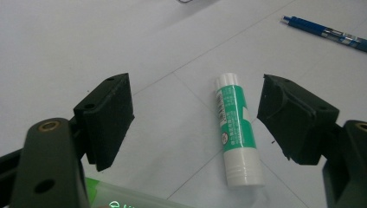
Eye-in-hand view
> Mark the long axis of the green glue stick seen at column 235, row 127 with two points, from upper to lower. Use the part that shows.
column 225, row 73 and column 246, row 187
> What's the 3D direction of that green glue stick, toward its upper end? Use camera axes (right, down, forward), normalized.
(-0.04, -0.86, 0.50)
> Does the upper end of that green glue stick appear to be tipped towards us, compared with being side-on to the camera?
no
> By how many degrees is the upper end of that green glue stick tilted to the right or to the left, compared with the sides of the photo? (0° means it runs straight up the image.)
11 deg left
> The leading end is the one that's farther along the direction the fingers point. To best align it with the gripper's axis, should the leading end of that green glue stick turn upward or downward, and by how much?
turn it 42 deg down
